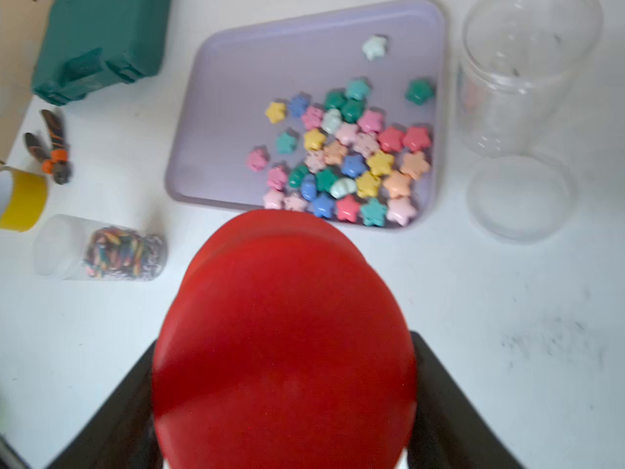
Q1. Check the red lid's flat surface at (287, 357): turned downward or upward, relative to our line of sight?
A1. down

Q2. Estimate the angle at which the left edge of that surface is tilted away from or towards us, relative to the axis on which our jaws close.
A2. 3° towards

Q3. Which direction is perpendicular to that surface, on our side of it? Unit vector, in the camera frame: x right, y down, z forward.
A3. x=0.17, y=0.10, z=-0.98

